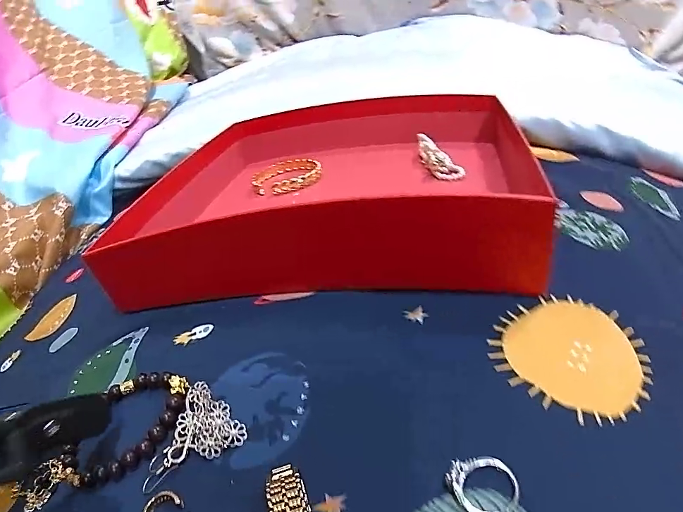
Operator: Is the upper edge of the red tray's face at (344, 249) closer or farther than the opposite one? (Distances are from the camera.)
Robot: closer
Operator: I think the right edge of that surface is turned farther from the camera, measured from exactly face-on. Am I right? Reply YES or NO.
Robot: NO
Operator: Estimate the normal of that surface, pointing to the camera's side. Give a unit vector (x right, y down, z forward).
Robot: x=-0.19, y=0.55, z=-0.81
